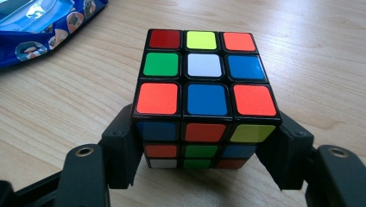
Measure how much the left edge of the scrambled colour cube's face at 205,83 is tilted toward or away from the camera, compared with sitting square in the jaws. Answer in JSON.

{"direction": "toward", "degrees": 2}

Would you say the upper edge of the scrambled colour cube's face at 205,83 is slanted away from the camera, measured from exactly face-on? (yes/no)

Yes

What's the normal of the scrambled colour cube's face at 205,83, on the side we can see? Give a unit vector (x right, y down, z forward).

x=0.05, y=-0.54, z=-0.84

